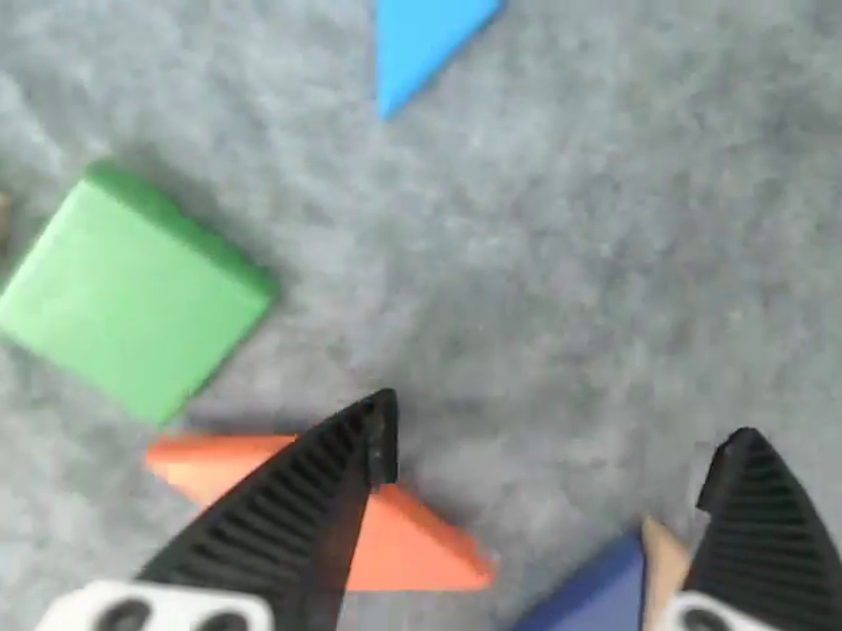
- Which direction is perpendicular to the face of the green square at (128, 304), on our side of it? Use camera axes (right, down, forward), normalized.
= [0.02, 0.38, -0.92]
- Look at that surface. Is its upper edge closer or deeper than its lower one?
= closer
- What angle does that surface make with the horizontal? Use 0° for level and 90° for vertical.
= 3 degrees
